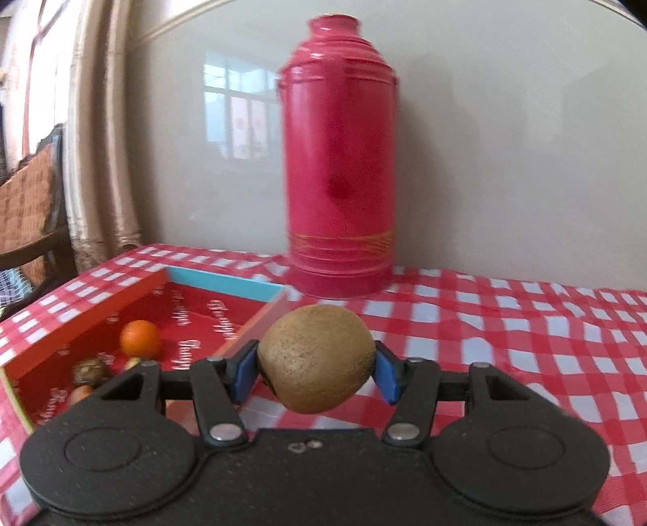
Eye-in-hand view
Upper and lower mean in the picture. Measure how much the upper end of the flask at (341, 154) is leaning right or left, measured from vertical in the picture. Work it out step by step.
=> Ends: upper (333, 13); lower (344, 298)
Result: 2° left
